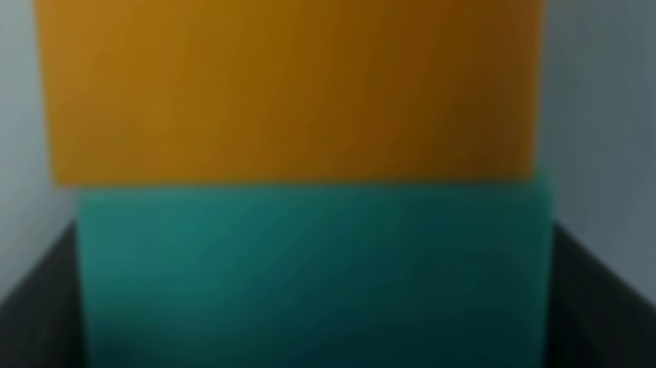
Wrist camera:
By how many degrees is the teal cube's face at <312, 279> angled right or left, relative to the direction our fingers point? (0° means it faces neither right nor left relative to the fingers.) Left by 3 degrees.
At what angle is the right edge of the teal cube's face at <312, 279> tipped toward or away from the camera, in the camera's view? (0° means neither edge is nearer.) Away from the camera by 1 degree.
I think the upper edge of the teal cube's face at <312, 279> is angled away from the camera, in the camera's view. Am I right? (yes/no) No.
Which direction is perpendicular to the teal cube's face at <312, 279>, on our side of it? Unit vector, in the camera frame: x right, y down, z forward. (0.03, 0.49, -0.87)
